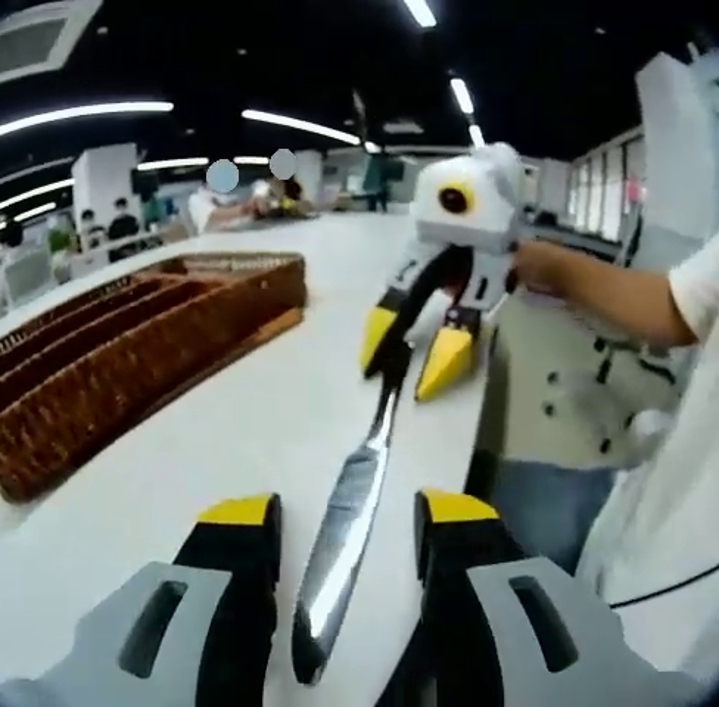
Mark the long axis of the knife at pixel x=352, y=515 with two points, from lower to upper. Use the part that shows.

x=288, y=678 and x=403, y=341

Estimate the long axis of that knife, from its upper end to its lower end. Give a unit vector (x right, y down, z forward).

(-0.23, 0.48, -0.84)

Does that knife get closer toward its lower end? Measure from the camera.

yep

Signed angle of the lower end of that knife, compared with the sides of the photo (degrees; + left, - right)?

19

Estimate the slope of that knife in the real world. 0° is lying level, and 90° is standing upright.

1 deg

